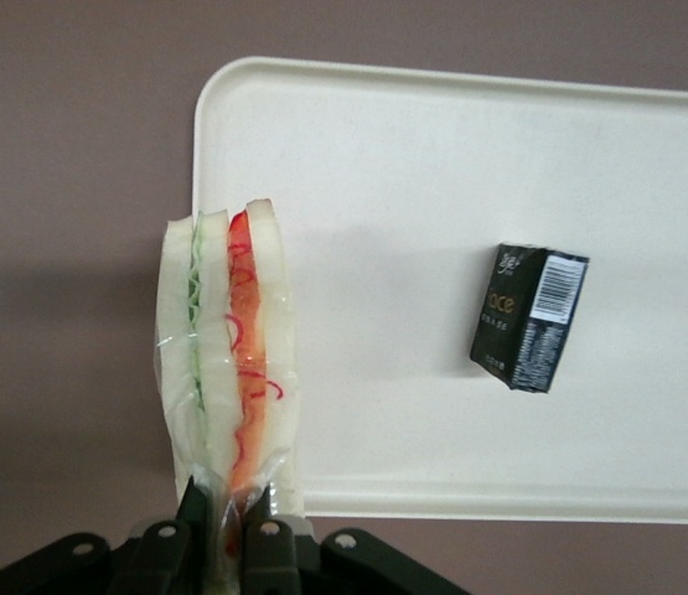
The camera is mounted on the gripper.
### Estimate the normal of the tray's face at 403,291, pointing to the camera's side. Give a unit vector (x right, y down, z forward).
(0.15, 0.16, -0.98)

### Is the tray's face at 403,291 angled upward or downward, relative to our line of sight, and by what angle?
Downward by 9°

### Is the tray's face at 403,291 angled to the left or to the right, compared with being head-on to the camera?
To the right

